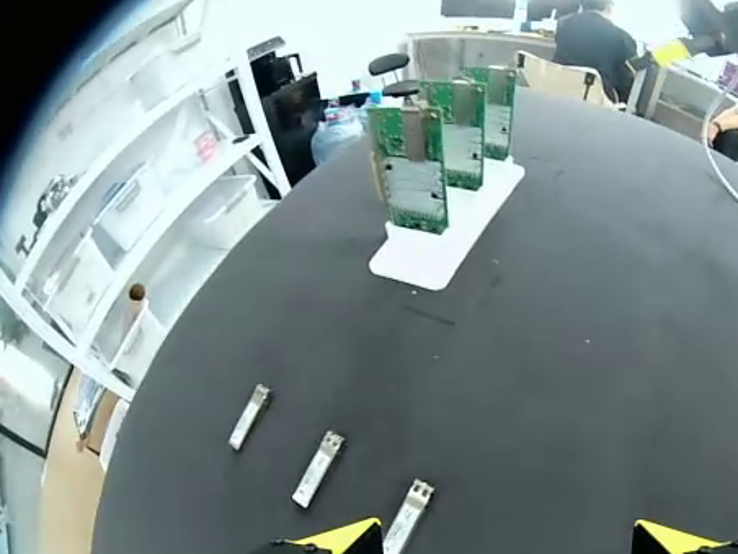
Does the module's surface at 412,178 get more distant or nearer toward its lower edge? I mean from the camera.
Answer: More distant
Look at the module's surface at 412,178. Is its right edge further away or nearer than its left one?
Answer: Nearer
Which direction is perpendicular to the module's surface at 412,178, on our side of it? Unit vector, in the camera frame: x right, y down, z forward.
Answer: (-0.47, 0.70, -0.54)
